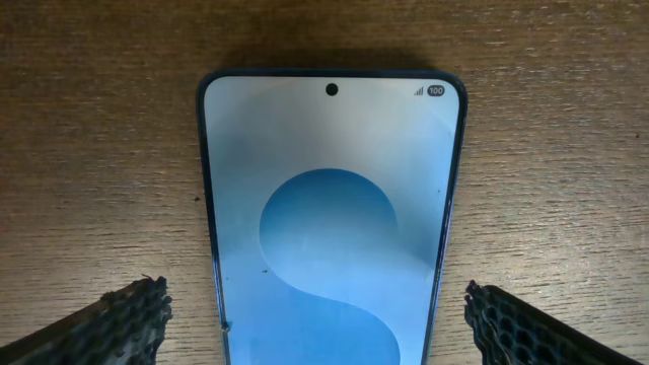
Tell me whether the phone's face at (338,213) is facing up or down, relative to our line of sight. Down
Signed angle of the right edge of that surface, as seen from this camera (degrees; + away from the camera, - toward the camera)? 3
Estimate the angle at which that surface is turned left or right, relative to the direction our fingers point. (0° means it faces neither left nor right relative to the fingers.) Right by 1 degree
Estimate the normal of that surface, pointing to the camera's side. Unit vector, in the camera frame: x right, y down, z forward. [0.01, 0.33, -0.94]
